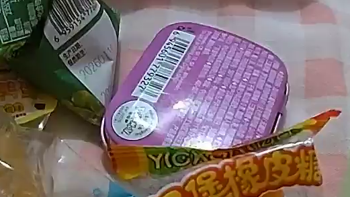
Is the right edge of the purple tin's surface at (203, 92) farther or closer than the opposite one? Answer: farther
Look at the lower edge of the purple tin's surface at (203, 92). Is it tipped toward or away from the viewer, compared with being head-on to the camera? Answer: toward
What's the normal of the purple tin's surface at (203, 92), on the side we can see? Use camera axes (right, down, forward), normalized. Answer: (0.08, -0.63, -0.78)
